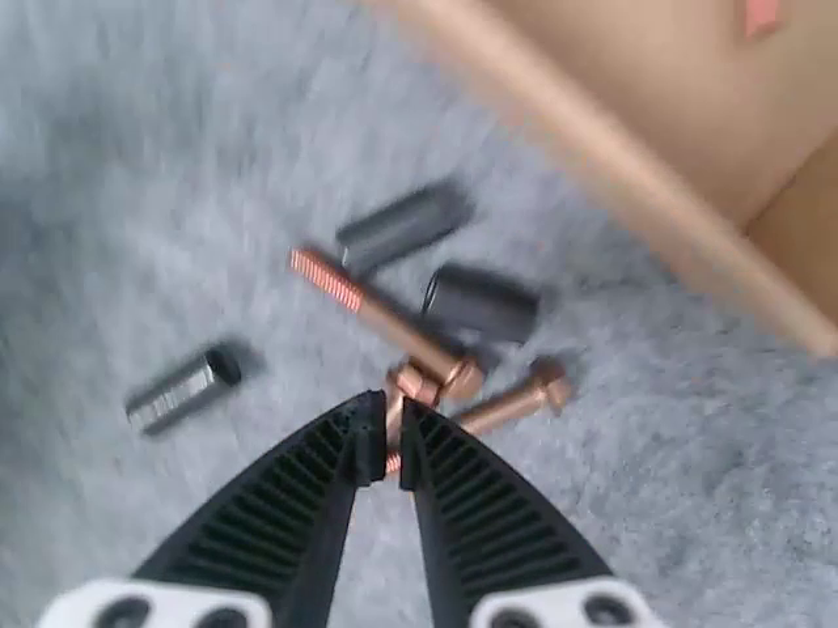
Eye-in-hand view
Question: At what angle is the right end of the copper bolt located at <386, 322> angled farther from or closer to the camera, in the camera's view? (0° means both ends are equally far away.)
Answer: 3° farther.

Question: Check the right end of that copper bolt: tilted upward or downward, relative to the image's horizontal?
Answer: Down.

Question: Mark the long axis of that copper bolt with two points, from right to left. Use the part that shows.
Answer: <477, 392> and <293, 249>

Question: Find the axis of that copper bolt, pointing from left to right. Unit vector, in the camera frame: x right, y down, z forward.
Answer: x=0.78, y=0.62, z=0.09

